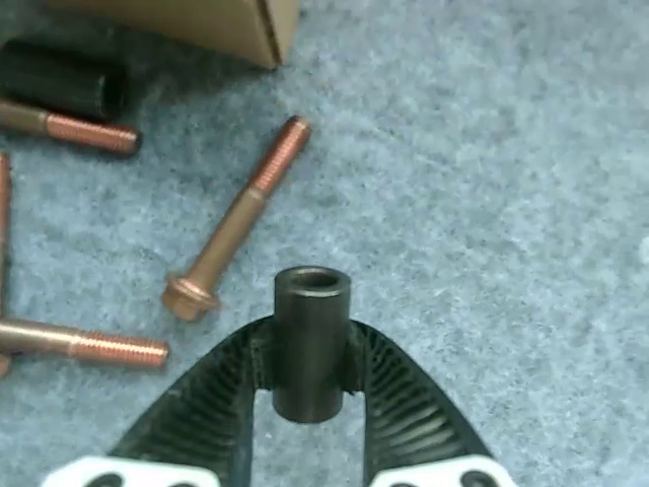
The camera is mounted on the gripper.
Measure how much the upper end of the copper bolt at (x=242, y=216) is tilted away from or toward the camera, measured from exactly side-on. away by 1°
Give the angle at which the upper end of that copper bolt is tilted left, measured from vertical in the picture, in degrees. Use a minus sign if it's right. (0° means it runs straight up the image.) -33
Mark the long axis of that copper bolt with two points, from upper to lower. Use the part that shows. (x=304, y=119) and (x=177, y=316)
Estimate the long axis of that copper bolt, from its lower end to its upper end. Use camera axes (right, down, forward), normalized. [0.53, -0.85, 0.06]
